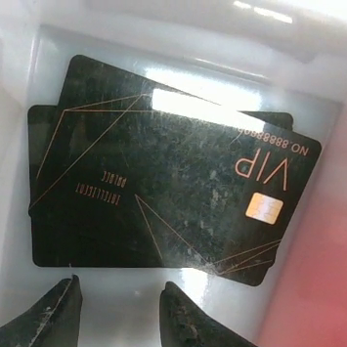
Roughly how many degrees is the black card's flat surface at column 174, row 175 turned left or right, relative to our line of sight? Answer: right by 8 deg
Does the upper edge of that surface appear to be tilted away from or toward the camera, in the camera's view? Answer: toward the camera
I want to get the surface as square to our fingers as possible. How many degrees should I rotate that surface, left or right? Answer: turn it left by 2 deg
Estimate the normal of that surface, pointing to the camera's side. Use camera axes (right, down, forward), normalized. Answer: (0.14, 0.16, -0.98)
